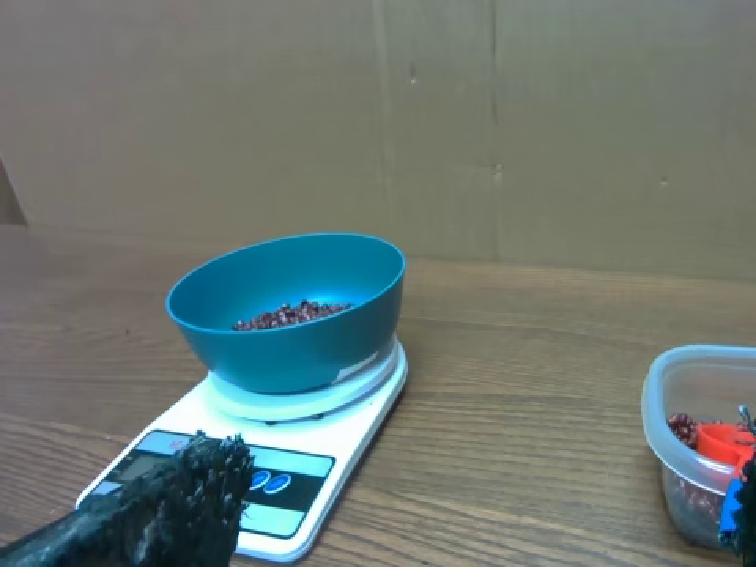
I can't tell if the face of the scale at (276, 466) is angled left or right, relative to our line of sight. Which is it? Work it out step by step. Normal (right, down, forward): [-0.15, -0.86, -0.49]
Result: Left
